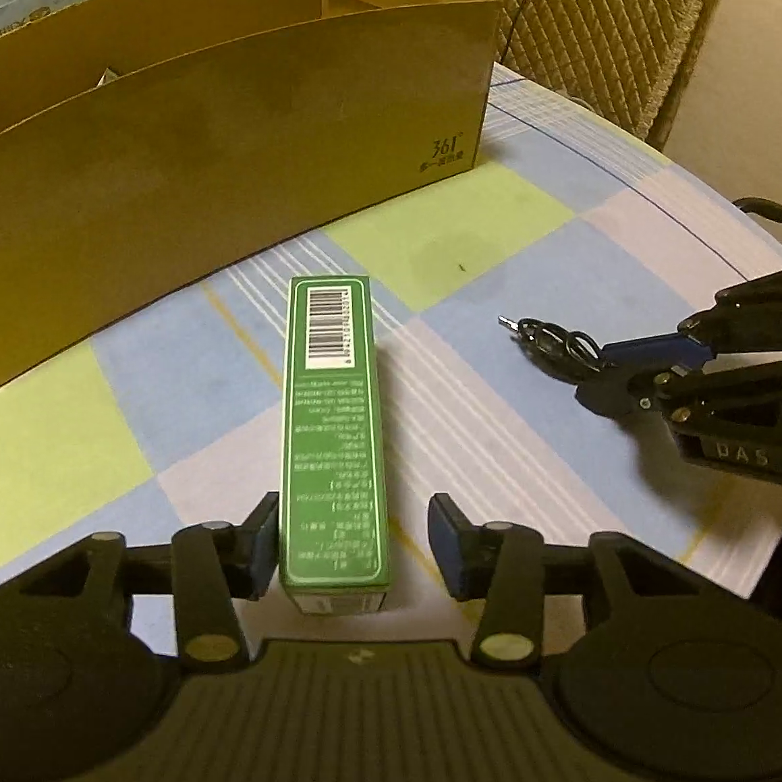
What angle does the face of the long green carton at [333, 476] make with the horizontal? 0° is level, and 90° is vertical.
2 degrees
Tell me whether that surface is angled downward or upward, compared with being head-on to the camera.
Up
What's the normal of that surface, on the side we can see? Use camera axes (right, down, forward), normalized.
(0.04, -0.55, -0.83)
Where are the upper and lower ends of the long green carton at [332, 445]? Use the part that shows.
[326, 274] and [341, 615]
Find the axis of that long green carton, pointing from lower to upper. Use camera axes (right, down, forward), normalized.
(-0.10, -0.82, 0.56)
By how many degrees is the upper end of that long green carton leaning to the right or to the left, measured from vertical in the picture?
Left by 3 degrees
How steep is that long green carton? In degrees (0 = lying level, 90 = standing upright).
3 degrees
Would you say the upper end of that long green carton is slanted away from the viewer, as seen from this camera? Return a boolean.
True
